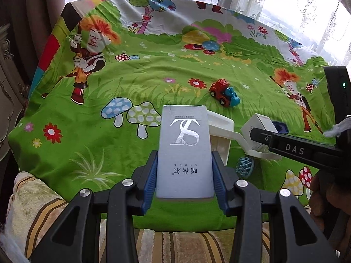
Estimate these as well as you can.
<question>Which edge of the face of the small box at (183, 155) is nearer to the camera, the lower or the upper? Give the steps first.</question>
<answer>Normal (right, down, forward): [-0.04, -0.45, -0.89]
Result: lower</answer>
